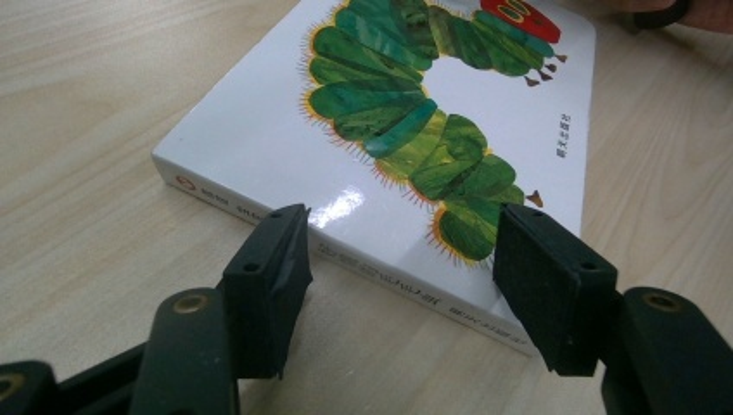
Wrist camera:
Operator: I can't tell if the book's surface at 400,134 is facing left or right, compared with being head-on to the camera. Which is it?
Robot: Right
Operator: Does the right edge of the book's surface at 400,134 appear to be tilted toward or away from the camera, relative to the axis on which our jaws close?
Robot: Away
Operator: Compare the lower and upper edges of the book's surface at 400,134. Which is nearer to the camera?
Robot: The lower edge
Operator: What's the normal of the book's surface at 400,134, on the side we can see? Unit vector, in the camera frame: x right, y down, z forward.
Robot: [0.22, -0.48, -0.85]
